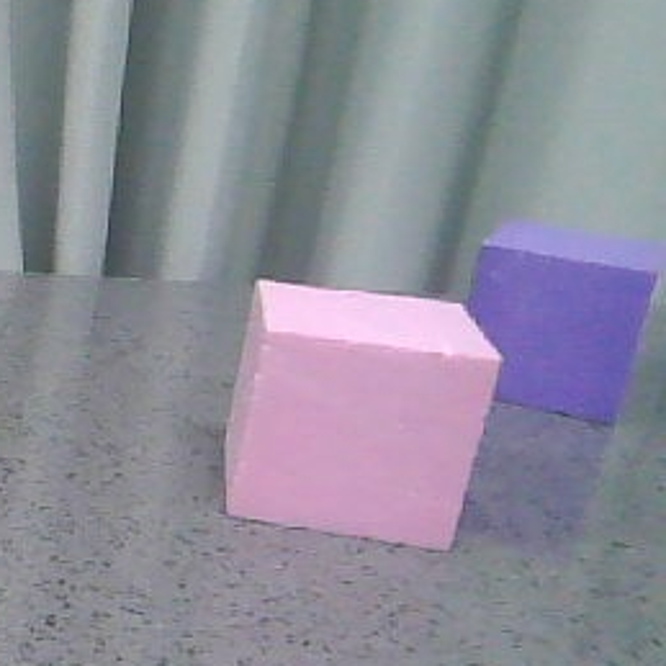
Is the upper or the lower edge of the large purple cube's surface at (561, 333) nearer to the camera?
Upper
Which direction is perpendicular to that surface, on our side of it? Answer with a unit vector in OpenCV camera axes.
x=-0.25, y=0.21, z=-0.95
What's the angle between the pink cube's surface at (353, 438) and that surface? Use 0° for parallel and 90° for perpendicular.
18 deg
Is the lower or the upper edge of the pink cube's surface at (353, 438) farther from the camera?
Lower
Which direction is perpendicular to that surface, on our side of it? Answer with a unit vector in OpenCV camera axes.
x=0.06, y=0.29, z=-0.96
